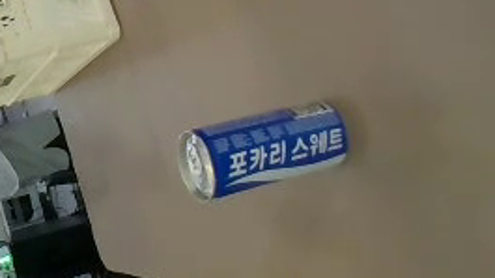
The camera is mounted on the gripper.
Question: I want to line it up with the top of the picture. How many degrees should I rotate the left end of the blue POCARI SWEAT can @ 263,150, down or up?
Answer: Turn it up by 14 degrees

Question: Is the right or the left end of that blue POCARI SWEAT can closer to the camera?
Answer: Left

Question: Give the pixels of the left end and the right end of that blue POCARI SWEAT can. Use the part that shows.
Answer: 181,172 and 346,129

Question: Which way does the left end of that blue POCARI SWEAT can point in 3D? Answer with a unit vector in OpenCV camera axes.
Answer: x=-0.82, y=0.22, z=-0.53

